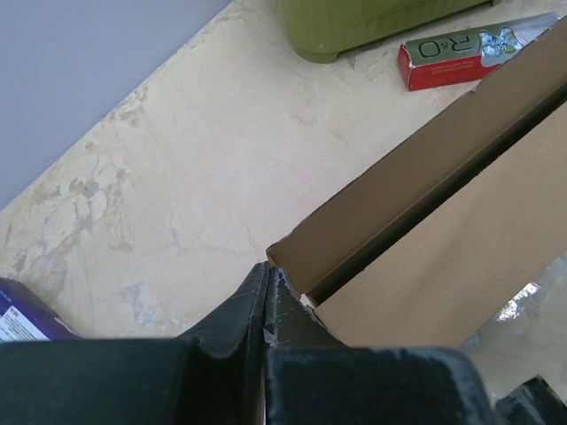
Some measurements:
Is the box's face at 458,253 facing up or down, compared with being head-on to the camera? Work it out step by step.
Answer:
Normal (right, down, forward): (-0.01, -0.25, -0.97)
Result: Up.
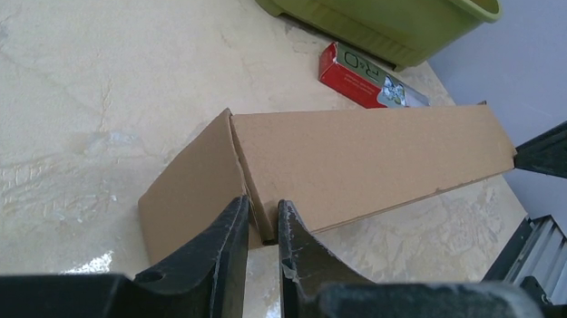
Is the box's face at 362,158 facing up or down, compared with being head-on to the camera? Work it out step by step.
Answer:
Normal (right, down, forward): (0.50, -0.40, -0.77)
Result: Up.
